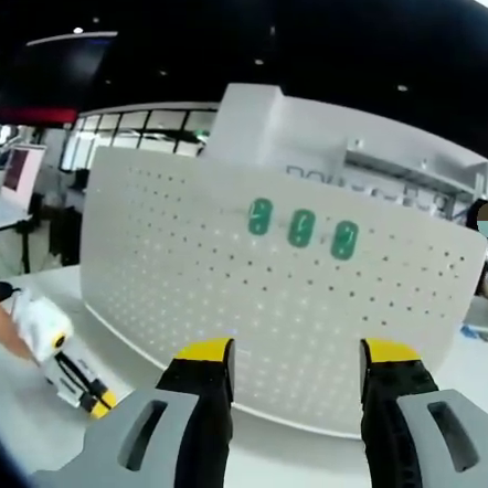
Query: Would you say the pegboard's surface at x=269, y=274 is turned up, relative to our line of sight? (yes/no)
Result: No
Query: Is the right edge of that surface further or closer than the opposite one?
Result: Closer
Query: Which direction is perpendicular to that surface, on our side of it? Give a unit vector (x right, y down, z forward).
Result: (-0.38, 0.09, -0.92)
